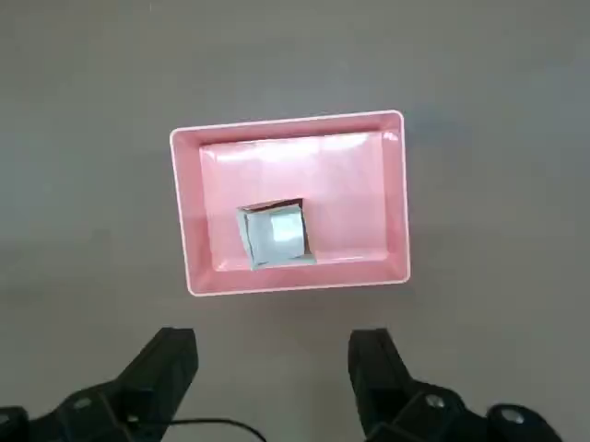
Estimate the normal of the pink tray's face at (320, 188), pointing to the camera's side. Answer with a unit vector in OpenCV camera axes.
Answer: x=-0.04, y=0.12, z=-0.99
